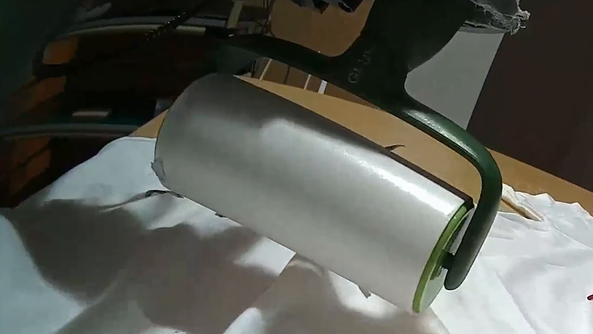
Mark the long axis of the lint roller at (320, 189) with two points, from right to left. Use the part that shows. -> (465, 273) and (166, 113)
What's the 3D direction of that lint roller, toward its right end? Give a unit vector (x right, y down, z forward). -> [0.80, 0.42, -0.44]
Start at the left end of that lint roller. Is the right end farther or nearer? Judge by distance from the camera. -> nearer
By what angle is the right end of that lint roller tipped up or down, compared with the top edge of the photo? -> down by 28 degrees
